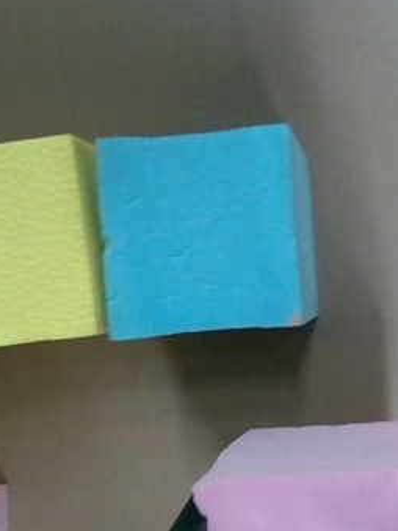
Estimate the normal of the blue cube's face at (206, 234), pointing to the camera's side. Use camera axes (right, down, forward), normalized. [-0.28, -0.03, -0.96]
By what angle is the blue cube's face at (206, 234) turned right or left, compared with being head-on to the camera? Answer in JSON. {"direction": "left", "degrees": 15}
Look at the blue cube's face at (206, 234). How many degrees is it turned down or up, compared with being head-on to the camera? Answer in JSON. {"direction": "up", "degrees": 5}
